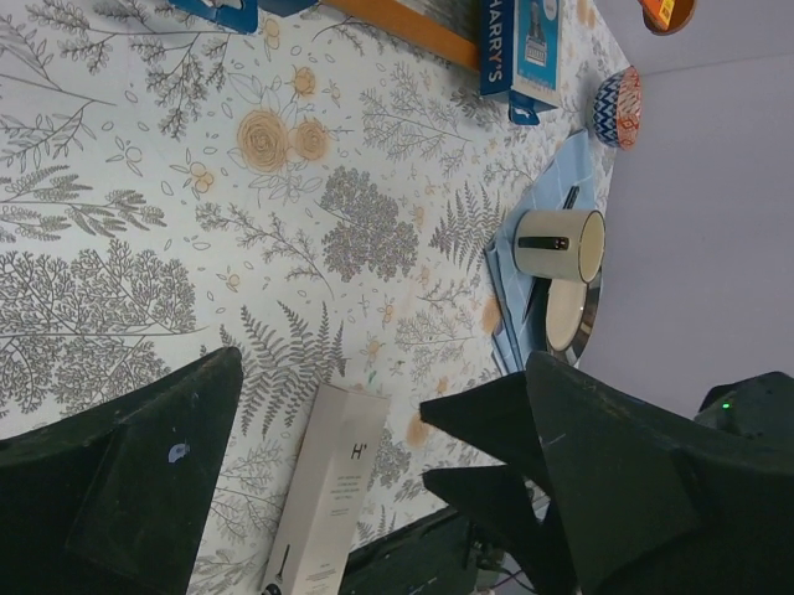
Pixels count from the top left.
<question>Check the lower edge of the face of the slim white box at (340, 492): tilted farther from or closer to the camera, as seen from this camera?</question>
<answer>Farther</answer>
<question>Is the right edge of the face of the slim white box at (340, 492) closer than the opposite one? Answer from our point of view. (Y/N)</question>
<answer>N</answer>
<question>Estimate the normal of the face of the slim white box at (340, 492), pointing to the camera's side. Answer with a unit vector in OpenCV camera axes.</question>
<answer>(0.77, 0.13, -0.63)</answer>
